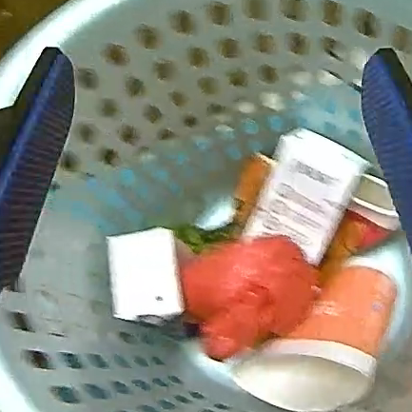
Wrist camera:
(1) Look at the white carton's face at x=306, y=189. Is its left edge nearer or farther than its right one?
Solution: Farther
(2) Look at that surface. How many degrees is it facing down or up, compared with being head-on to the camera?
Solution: 3 degrees up
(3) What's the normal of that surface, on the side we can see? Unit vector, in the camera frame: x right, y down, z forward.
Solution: x=-0.38, y=-0.03, z=-0.92
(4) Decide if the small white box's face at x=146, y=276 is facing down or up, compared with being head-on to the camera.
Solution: Up
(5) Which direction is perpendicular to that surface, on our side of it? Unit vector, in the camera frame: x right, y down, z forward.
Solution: x=-0.06, y=-0.31, z=-0.95
